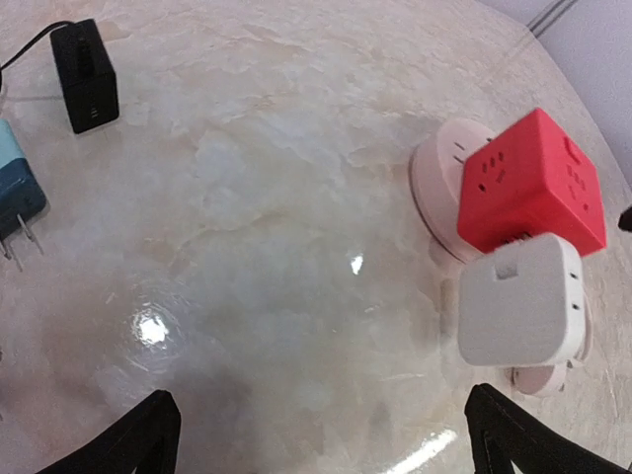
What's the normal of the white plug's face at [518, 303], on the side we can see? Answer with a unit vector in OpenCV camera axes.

(-0.90, -0.26, -0.36)

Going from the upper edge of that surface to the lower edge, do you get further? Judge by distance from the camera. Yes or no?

no

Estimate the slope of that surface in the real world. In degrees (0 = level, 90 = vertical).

86 deg

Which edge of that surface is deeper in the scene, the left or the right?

the left edge

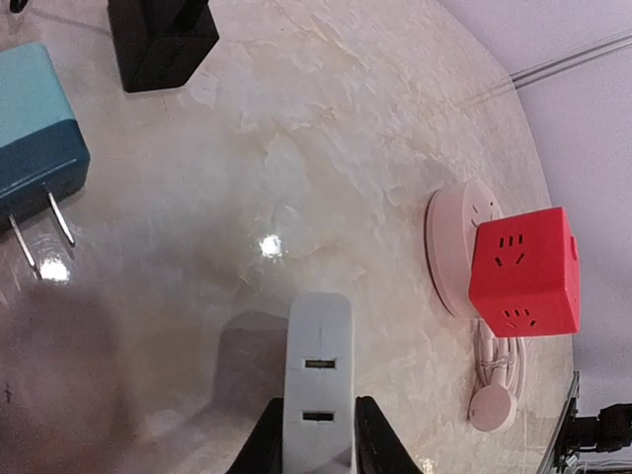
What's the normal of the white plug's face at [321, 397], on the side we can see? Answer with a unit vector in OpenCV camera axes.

(0.07, -0.46, -0.89)

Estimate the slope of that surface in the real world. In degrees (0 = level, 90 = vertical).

38 deg

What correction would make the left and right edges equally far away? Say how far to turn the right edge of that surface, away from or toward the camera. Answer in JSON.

{"turn": "toward", "degrees": 5}

